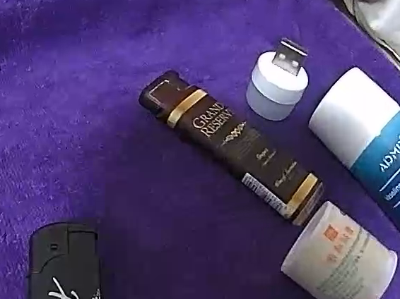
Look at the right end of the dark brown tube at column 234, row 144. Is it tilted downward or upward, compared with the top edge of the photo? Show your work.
Ends: right column 316, row 211; left column 148, row 81
Result: Down
